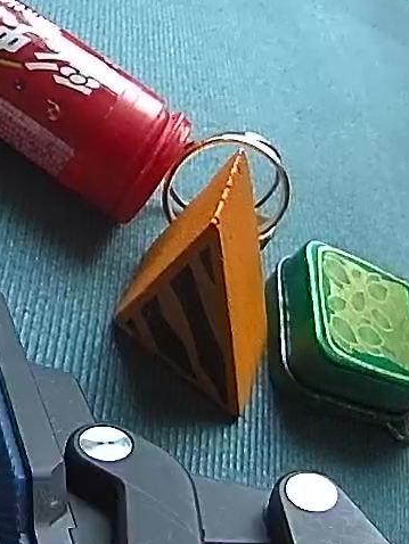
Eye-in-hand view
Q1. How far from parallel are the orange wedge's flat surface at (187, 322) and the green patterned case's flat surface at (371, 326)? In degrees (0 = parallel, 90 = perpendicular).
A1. 90 degrees

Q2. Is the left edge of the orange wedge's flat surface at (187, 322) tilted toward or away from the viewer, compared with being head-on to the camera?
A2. away from the viewer

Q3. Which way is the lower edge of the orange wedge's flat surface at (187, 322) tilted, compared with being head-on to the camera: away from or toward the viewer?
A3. away from the viewer

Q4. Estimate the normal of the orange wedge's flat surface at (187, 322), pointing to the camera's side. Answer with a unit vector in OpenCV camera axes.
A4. [-0.26, 0.62, -0.74]

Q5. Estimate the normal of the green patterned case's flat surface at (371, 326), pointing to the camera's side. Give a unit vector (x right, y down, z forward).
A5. [0.54, -0.54, -0.65]

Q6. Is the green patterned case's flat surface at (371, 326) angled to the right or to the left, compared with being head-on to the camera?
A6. to the right

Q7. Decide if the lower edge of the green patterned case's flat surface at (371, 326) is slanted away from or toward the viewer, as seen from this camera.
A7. toward the viewer

